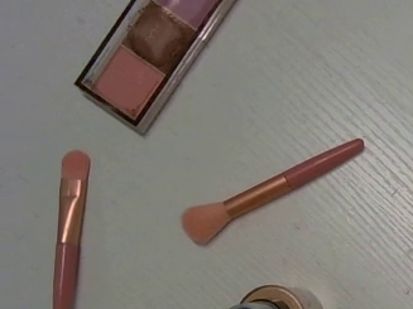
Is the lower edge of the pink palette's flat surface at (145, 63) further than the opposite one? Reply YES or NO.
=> NO
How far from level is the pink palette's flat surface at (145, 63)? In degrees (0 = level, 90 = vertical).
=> 3 deg.
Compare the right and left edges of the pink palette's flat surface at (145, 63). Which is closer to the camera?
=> The right edge.
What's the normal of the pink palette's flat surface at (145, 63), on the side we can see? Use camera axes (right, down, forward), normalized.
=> (-0.41, -0.29, -0.87)
